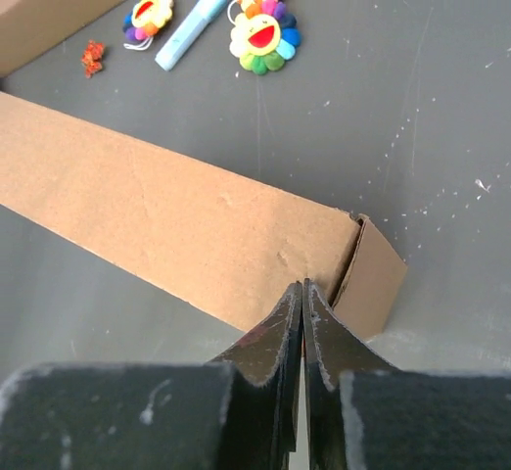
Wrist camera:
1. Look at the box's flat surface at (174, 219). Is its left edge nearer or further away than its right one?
further away
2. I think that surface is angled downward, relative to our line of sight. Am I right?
no
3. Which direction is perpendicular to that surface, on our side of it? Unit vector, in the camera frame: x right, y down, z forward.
x=-0.41, y=-0.30, z=-0.86
